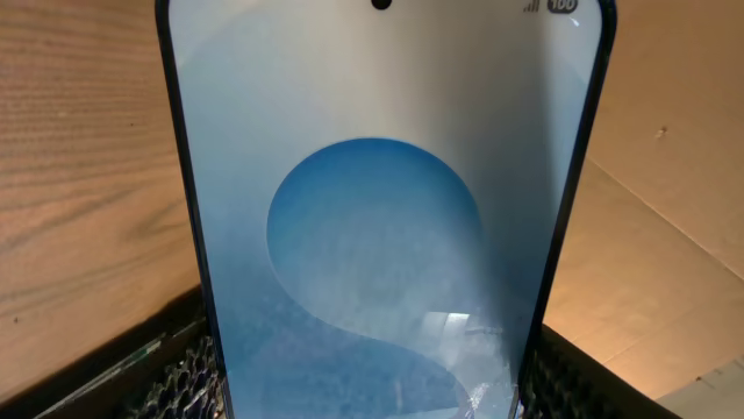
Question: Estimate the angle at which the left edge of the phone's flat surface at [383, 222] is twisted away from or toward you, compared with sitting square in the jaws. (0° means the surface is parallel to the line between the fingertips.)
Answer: 2 degrees away

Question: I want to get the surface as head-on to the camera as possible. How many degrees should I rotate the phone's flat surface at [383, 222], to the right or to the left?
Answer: turn it 1 degree right

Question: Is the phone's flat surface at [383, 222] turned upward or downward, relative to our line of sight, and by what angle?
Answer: 21 degrees down

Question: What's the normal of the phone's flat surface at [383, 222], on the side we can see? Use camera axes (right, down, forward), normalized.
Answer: x=-0.04, y=0.33, z=-0.94

